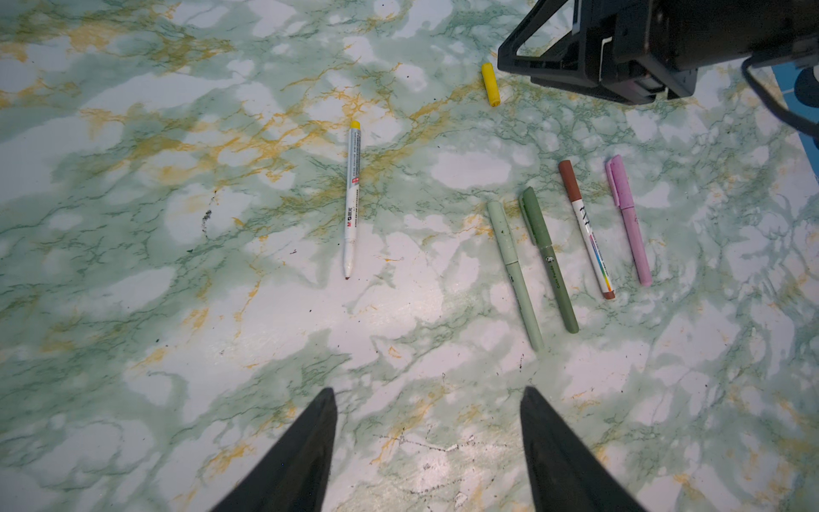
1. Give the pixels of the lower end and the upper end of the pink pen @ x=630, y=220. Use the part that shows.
x=648, y=286 and x=612, y=156
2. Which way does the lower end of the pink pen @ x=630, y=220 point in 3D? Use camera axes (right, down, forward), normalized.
(0.19, 0.98, -0.09)
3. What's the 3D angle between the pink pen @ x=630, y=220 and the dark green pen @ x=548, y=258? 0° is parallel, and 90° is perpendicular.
8 degrees.
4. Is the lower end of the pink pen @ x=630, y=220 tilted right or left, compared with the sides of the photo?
Right.
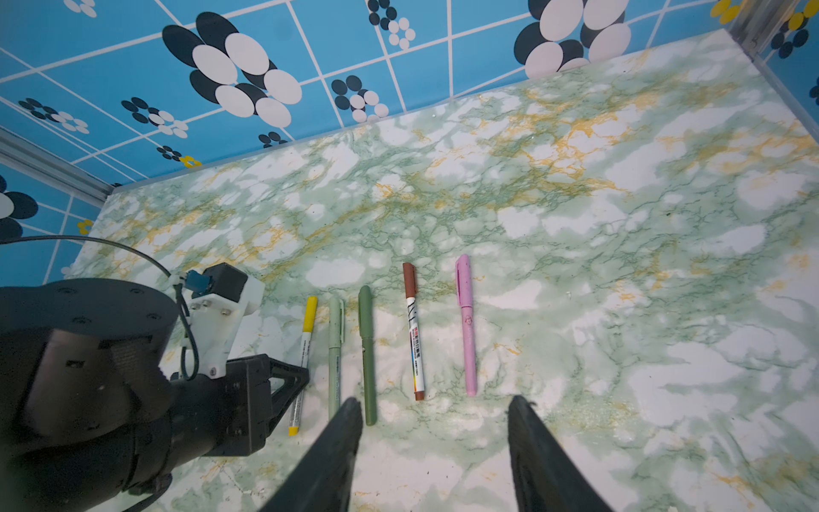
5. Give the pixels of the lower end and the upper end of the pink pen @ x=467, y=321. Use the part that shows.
x=472, y=396 and x=462, y=254
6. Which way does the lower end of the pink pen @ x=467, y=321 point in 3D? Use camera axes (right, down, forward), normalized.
(-0.01, 0.92, -0.39)
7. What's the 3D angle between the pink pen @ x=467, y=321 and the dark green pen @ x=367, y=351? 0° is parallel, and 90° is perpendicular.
8 degrees.
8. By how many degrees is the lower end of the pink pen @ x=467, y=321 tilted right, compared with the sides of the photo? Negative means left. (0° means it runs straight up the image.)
4
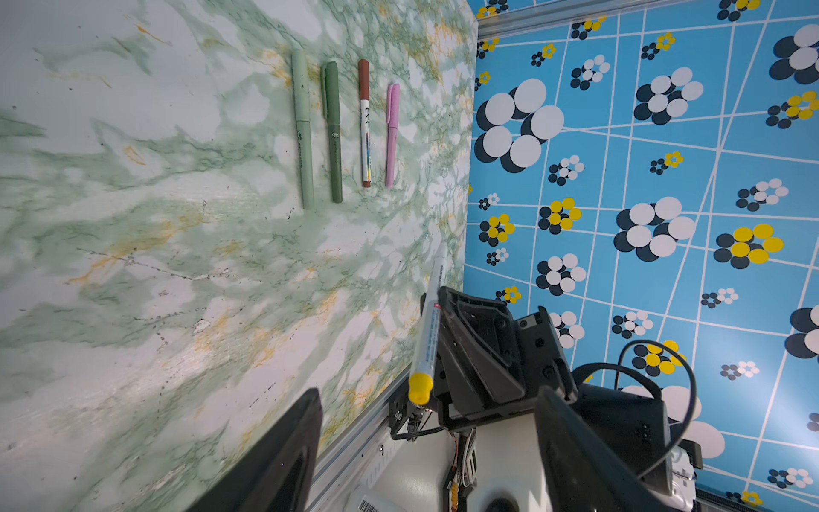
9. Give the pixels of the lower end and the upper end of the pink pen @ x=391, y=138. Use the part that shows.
x=390, y=188 and x=393, y=83
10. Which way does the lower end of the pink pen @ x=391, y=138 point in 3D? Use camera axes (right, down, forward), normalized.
(-0.04, 0.98, 0.21)
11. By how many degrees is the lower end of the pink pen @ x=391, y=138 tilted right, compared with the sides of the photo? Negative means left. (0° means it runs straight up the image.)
-2
